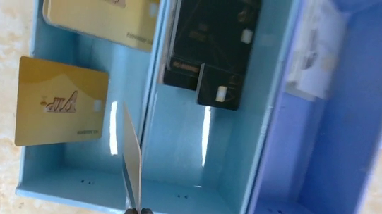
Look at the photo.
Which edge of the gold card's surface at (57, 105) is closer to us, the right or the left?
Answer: The left edge.
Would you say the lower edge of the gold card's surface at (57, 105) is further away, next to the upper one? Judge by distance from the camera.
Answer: Yes.
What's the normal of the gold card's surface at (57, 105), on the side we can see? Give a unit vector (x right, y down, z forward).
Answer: (0.92, 0.18, -0.36)
